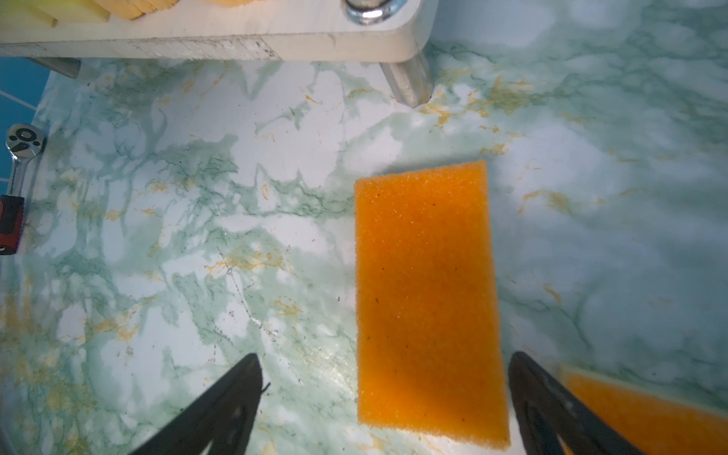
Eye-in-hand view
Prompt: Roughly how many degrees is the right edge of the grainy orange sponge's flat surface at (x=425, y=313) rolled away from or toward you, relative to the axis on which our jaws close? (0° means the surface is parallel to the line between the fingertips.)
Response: 20° toward me.

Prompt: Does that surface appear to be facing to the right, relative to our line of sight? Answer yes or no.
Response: No.

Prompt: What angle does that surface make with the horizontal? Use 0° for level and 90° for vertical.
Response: 2°.

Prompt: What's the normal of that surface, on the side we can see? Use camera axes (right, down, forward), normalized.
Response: (-0.41, -0.09, -0.91)

